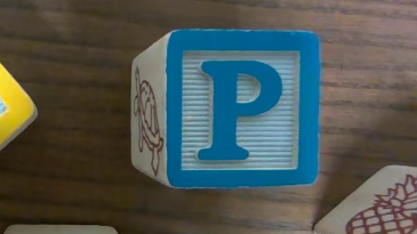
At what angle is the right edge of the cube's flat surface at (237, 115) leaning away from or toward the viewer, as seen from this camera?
27° away
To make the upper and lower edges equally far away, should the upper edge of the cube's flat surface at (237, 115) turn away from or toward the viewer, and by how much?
turn it 1° toward the viewer
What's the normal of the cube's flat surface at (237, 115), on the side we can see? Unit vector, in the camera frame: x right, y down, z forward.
x=0.39, y=-0.01, z=-0.92
